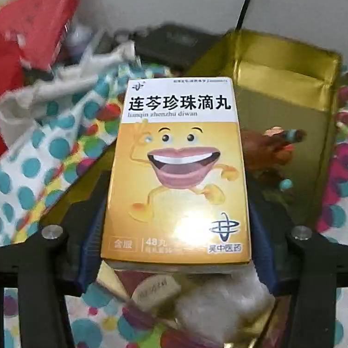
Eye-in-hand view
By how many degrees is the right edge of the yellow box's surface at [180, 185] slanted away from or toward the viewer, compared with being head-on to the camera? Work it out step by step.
Normal (right, down, forward): [-0.06, -0.44, -0.90]
Result: 3 degrees toward the viewer
